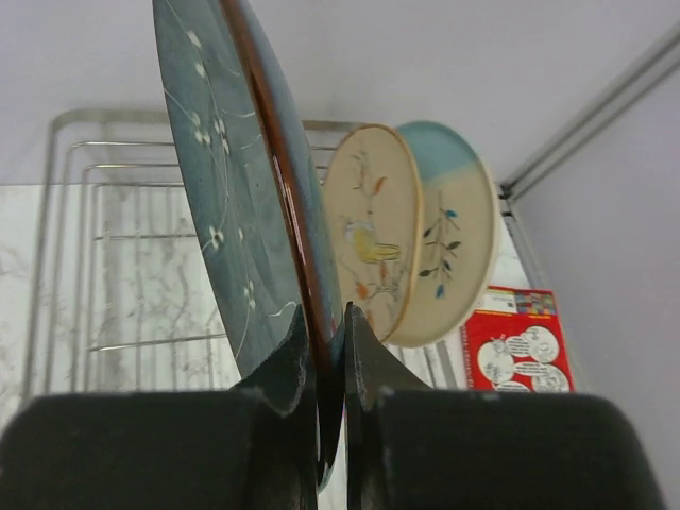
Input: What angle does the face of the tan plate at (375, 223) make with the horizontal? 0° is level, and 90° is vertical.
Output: 82°.
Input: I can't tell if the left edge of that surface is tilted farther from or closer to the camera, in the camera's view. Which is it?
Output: Farther from the camera.
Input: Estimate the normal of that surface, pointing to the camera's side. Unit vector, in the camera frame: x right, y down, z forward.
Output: [-0.91, 0.00, -0.41]
